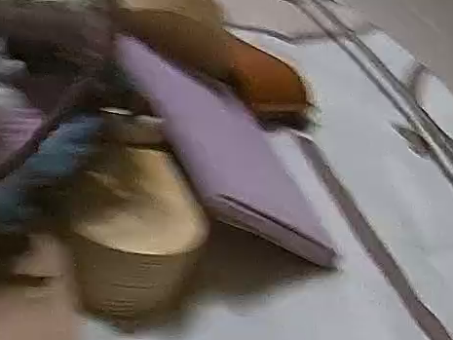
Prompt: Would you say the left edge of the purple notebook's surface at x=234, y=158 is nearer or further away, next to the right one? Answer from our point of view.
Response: nearer

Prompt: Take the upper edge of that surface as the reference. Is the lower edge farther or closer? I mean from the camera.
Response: closer

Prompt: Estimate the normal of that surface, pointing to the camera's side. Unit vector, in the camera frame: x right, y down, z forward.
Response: (0.63, -0.71, -0.32)

